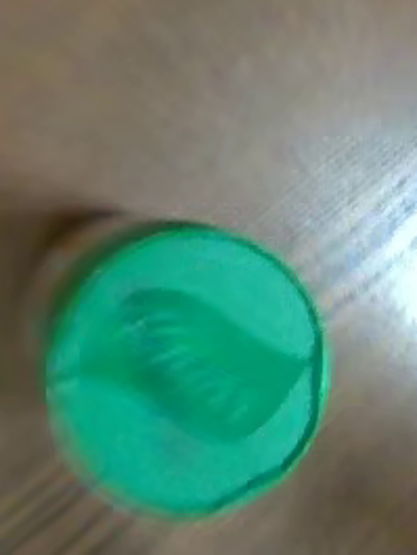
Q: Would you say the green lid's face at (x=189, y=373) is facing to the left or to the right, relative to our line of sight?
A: to the right
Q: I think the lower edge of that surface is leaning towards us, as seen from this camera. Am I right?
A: no
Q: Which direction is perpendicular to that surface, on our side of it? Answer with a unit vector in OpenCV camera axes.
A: [0.32, 0.11, -0.94]
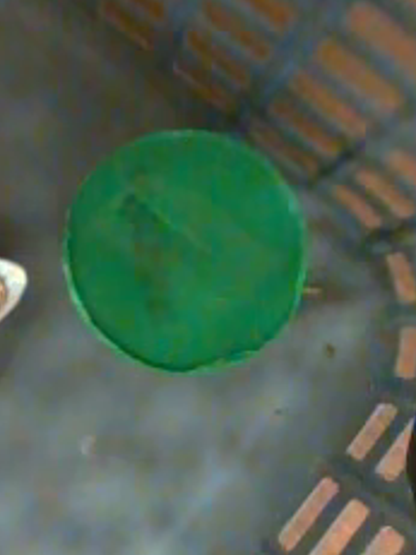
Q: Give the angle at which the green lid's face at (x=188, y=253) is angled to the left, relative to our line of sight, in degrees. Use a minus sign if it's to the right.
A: -3
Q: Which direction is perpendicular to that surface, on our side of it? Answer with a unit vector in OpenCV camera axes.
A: [0.08, 0.07, -0.99]
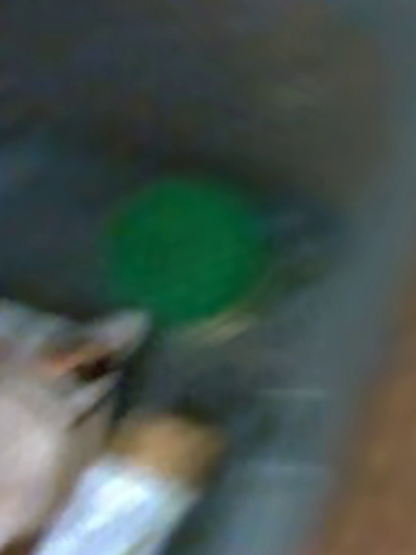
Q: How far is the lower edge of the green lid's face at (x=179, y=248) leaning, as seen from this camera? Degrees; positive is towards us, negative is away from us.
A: 8
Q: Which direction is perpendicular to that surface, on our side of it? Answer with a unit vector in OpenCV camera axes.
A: [-0.23, -0.10, -0.97]
